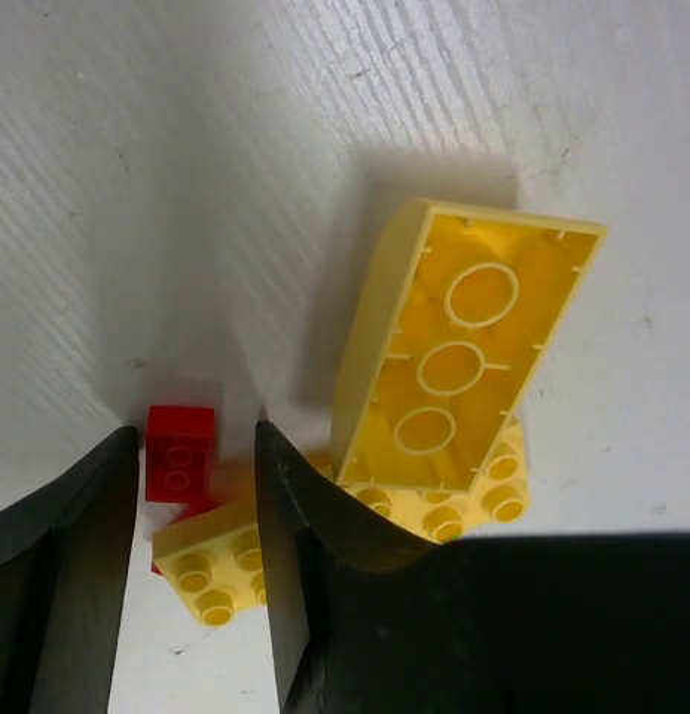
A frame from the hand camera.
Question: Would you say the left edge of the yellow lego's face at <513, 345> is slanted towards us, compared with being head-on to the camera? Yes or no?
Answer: yes

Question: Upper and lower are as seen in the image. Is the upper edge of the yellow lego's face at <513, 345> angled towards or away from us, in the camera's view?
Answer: towards us

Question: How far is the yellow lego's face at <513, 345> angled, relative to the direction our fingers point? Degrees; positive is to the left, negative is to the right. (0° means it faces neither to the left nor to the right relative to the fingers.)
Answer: 5

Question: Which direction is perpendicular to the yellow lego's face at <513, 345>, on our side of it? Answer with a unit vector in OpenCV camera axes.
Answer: [0.10, 0.54, -0.84]

